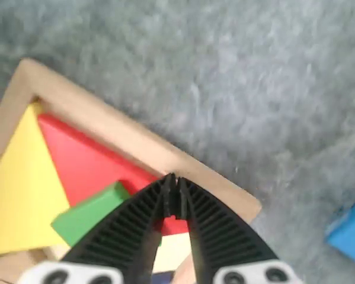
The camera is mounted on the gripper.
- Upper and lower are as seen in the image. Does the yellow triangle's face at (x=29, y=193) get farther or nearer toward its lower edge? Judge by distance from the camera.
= farther
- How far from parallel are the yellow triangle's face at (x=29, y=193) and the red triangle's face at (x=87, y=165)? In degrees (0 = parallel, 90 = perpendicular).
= 2°
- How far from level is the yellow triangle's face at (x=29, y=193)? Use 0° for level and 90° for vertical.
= 1°
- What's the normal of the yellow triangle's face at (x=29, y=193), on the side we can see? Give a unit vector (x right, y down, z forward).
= (-0.05, 0.32, -0.94)
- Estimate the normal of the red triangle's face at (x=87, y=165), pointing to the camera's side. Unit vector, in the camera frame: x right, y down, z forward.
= (-0.05, 0.36, -0.93)
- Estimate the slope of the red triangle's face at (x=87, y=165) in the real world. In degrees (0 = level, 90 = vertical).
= 1°
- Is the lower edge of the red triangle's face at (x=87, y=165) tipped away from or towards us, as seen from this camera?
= away from us
